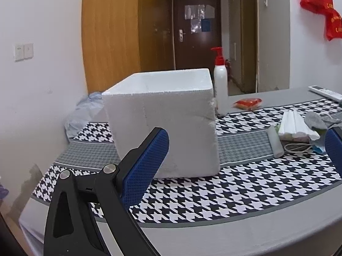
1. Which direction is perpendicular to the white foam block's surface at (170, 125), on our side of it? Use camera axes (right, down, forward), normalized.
x=-0.13, y=0.46, z=-0.88
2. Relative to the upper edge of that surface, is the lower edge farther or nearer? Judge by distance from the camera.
farther
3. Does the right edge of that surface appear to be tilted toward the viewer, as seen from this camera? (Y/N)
Y
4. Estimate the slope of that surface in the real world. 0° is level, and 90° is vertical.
90°
